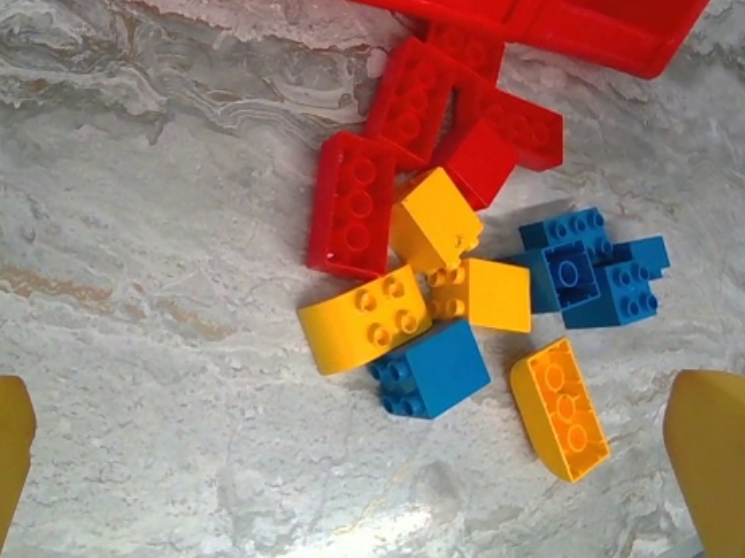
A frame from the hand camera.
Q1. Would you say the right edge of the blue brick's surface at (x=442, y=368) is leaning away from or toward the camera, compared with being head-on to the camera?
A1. away from the camera

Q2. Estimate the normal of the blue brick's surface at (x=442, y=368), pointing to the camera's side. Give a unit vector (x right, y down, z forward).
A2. [0.50, -0.11, -0.86]

